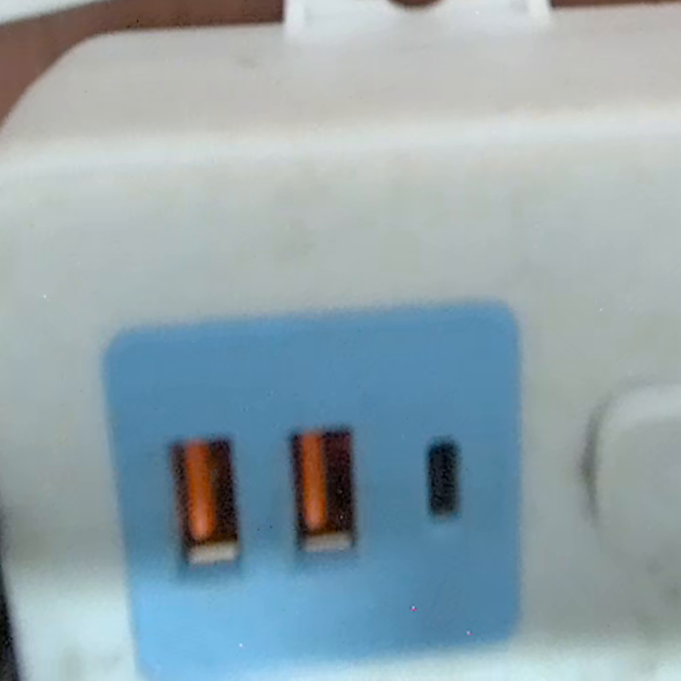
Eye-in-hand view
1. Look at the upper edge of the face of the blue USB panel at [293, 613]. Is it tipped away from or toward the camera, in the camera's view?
toward the camera
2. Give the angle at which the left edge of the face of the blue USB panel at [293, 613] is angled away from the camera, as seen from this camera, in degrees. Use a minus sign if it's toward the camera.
4
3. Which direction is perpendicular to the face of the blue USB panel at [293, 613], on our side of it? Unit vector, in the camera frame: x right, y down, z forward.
[-0.02, 0.58, -0.81]
